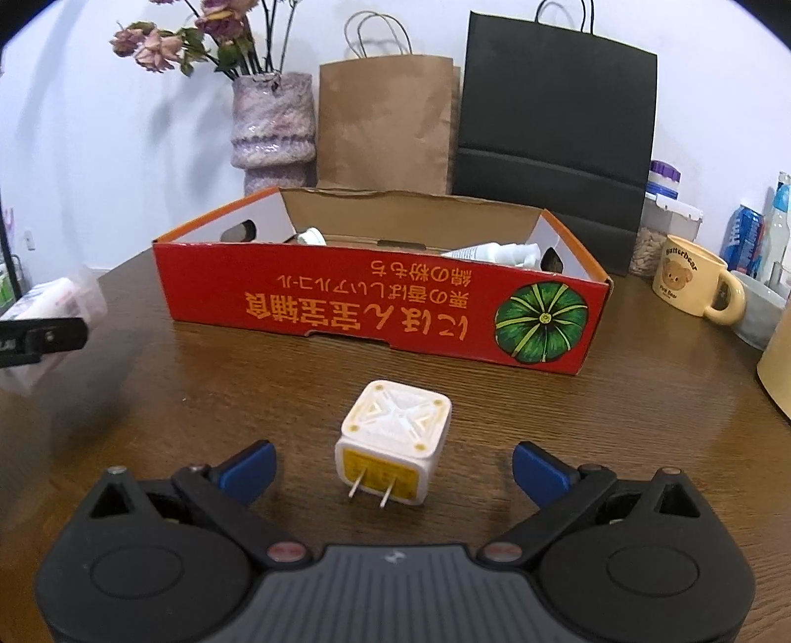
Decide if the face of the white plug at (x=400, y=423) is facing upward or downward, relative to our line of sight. Upward.
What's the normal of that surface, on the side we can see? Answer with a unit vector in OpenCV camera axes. (0.04, -0.86, -0.50)
